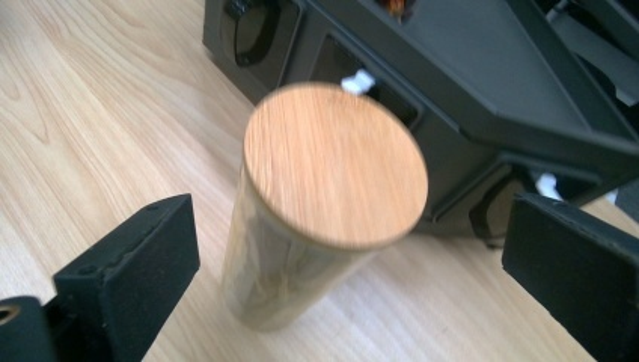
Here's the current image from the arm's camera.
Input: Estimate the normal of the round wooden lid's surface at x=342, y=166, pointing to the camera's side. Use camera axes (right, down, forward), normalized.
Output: x=0.26, y=-0.52, z=-0.81
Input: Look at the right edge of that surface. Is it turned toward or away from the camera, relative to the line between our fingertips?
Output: Away
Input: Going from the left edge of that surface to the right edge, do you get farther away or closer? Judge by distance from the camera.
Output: Farther away
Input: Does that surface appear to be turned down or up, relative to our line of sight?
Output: Up
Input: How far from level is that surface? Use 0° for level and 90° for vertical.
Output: 2°
